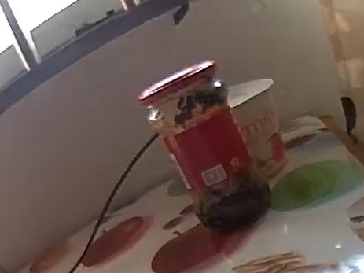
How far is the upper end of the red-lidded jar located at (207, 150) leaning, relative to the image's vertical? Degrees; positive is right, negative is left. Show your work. Ends: upper (173, 74); lower (244, 227)
Result: -25
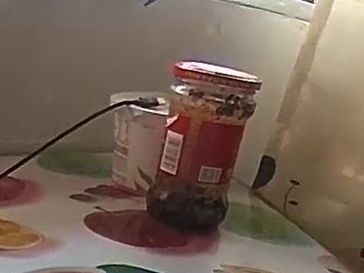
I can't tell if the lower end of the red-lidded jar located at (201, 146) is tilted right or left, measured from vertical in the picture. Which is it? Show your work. Ends: lower (180, 228); upper (223, 66)
Result: Left.
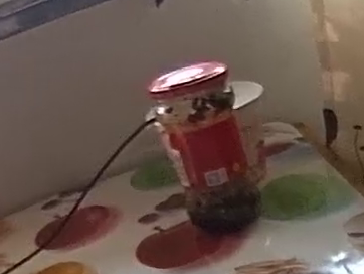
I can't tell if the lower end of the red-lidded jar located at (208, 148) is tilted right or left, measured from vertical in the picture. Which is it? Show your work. Ends: lower (229, 231); upper (187, 65)
Result: Right.
